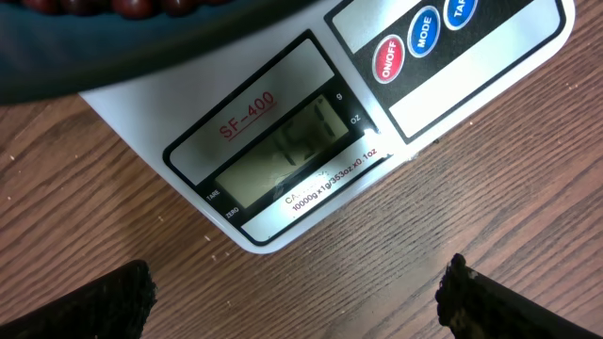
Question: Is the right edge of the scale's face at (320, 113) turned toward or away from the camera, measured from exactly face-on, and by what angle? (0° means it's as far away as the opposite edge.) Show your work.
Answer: Normal (right, down, forward): x=0.10, y=0.39, z=-0.92
Result: away by 9°

